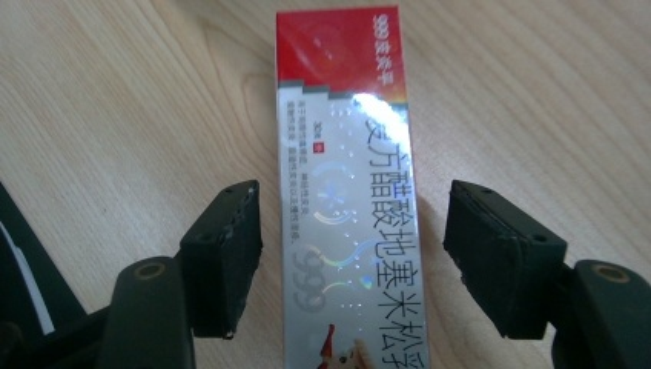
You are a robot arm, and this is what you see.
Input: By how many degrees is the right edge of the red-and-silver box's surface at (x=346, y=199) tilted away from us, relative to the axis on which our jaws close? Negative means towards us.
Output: -3
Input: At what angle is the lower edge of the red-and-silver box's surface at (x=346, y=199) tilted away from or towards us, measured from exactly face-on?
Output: towards us by 6 degrees
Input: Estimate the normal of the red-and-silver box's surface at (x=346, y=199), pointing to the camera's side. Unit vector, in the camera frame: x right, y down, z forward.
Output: [-0.04, -0.15, -0.99]
